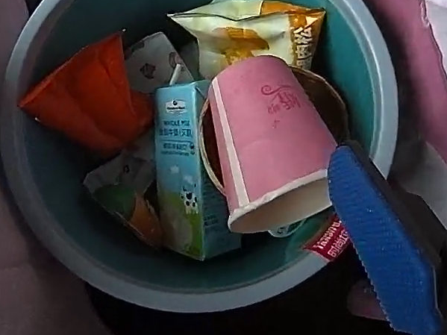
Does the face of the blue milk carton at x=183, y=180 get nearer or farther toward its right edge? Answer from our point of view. Nearer
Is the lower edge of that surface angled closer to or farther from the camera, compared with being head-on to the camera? Farther
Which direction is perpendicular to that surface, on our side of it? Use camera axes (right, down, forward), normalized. x=-0.68, y=0.14, z=-0.72
